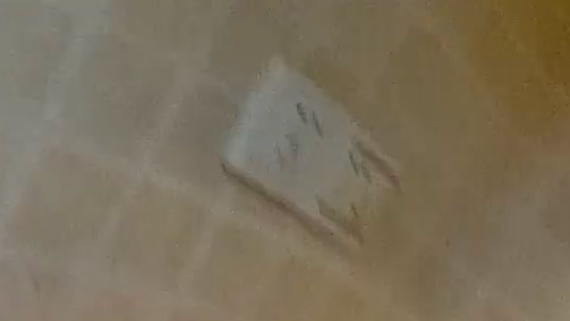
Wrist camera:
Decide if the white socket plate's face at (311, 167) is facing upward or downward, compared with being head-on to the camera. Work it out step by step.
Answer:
Normal (right, down, forward): [0.67, 0.39, -0.63]
Result: Down.
